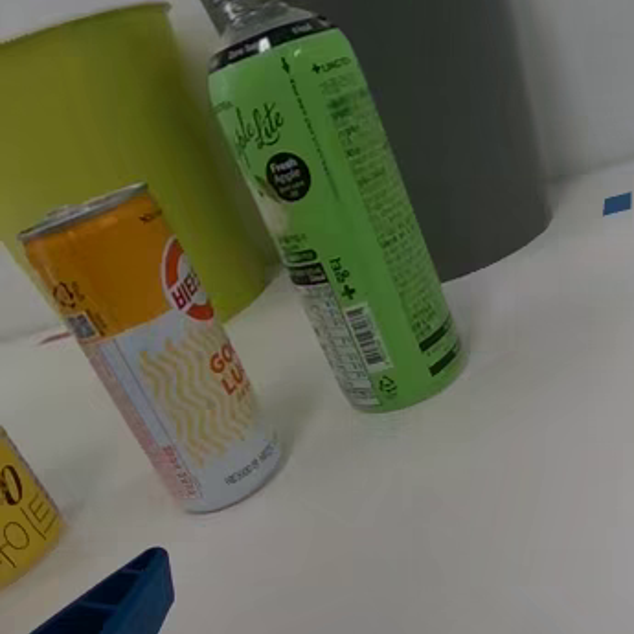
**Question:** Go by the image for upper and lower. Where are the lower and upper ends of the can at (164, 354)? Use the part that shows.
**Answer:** (239, 500) and (86, 198)

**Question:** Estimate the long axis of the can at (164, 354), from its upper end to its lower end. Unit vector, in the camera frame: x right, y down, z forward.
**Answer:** (0.36, 0.89, 0.28)

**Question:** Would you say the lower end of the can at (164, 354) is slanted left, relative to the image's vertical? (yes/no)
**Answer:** no

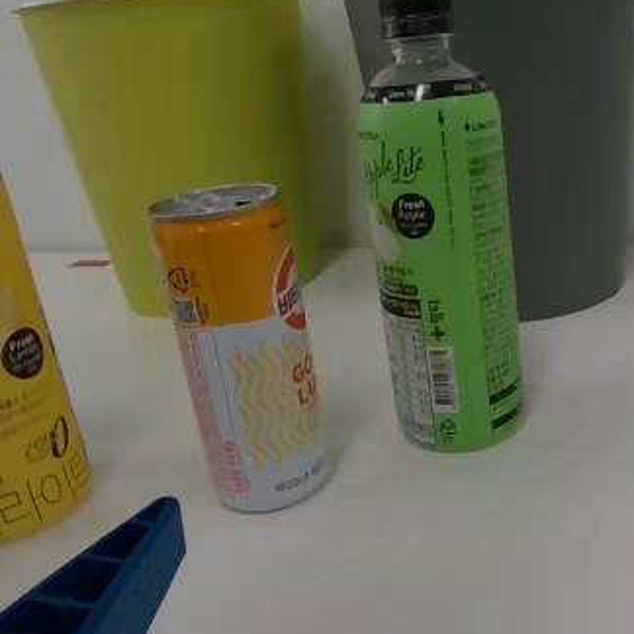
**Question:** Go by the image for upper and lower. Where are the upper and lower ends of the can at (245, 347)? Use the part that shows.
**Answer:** (214, 187) and (276, 508)

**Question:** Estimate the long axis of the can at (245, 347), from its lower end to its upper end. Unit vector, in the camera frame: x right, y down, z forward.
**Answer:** (-0.15, -0.93, -0.33)

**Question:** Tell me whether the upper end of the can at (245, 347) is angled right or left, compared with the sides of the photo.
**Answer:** left

